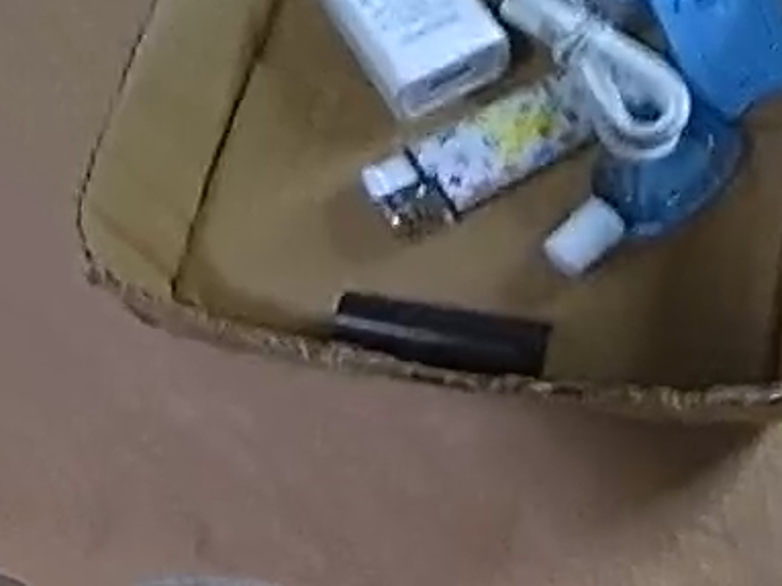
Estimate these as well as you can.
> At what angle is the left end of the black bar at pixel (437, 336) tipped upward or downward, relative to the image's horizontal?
Upward by 10°
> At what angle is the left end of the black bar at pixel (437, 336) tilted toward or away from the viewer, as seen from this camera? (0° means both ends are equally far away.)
Away from the viewer by 5°
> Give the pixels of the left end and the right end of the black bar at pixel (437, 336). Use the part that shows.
(328, 314) and (547, 354)
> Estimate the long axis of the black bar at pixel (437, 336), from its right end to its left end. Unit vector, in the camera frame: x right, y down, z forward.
x=-0.97, y=-0.22, z=0.13
